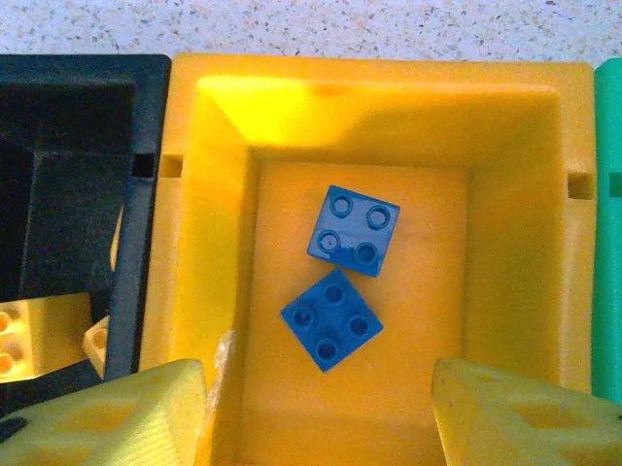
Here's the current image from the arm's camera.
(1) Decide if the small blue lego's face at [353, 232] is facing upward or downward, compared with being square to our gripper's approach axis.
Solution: up
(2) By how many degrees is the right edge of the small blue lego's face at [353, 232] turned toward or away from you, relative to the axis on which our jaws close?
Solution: 3° toward
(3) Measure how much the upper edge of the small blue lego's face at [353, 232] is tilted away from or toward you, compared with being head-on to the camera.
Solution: 4° away
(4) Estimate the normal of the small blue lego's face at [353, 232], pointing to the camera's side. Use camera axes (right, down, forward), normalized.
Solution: (-0.07, -0.07, -1.00)
